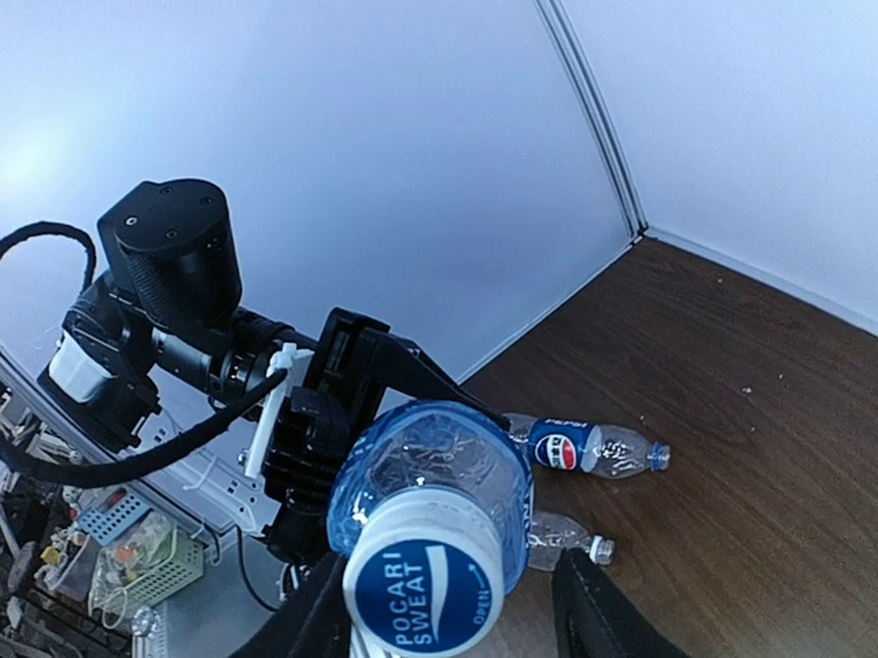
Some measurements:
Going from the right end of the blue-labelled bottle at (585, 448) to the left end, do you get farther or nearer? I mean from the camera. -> farther
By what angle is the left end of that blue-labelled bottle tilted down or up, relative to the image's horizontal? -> up by 10°
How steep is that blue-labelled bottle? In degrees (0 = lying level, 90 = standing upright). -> 10°
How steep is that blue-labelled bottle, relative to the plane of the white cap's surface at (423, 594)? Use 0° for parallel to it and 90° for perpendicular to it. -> 32°
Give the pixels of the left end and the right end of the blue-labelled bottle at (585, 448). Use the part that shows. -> (501, 432) and (669, 461)
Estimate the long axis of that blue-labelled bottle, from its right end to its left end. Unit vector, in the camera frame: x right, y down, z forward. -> (-0.84, -0.08, 0.53)
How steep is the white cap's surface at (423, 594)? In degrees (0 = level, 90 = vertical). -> 58°
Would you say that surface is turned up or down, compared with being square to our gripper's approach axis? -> up
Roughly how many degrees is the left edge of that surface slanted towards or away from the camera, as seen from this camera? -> away from the camera by 3°
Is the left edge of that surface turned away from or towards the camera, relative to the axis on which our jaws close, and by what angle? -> towards the camera by 1°
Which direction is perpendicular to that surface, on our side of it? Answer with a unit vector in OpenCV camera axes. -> (-0.01, 0.04, -1.00)
